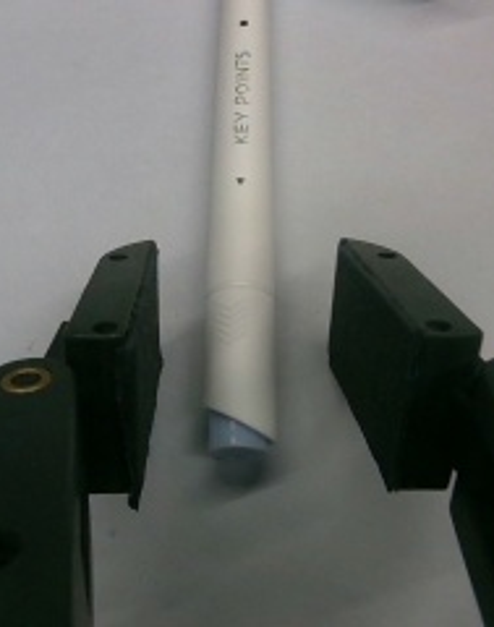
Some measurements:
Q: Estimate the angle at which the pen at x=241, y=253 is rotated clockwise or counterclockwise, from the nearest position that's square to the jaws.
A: Clockwise by 3 deg.
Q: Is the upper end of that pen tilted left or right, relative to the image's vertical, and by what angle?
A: Right by 1 deg.
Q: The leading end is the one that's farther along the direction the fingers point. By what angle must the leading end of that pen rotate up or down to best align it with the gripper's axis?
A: Turn it down by 46 deg.
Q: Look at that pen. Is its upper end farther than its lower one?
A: Yes.
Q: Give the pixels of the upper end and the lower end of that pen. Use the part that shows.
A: x=244, y=0 and x=237, y=487
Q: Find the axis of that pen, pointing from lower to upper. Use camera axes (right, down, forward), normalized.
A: (0.01, -0.90, 0.44)
